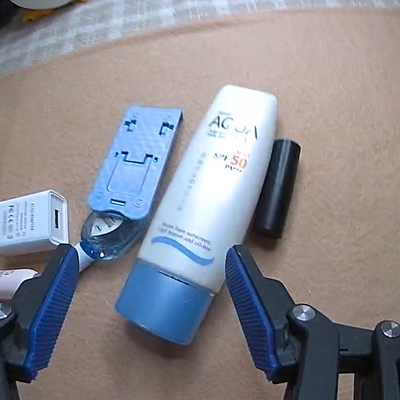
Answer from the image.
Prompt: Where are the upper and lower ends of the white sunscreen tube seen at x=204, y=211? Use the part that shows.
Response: x=254, y=87 and x=146, y=331

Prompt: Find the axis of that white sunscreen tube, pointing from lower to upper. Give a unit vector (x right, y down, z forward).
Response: (0.39, -0.88, 0.27)

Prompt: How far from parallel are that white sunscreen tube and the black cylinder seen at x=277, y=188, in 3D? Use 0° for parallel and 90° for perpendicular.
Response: 4°

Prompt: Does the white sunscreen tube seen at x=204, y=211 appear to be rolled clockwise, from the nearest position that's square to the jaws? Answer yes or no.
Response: yes

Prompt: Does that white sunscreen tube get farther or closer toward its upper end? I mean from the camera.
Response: farther

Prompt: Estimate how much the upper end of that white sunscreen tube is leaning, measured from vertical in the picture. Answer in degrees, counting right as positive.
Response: 24

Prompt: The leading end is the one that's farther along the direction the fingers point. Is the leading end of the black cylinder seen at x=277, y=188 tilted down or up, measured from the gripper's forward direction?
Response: up

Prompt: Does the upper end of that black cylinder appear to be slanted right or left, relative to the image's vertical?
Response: right

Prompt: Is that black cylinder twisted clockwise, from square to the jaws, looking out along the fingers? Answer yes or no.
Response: yes

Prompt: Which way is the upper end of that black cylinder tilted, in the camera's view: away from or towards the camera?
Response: away from the camera

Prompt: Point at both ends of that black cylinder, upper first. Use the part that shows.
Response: x=290, y=139 and x=262, y=236

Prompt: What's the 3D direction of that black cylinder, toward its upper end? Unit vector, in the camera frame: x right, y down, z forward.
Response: (0.34, -0.91, 0.23)

